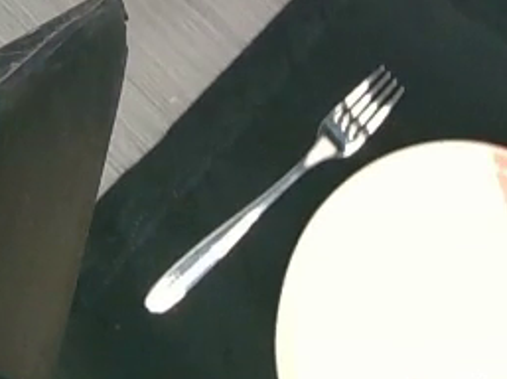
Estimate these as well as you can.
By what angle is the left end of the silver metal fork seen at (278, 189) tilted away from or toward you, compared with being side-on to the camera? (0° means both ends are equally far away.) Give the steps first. Ends: left (147, 309); right (397, 80)
Axis, right to left (right, down, forward): [-0.76, 0.65, -0.05]
Result: Toward me by 5 deg.
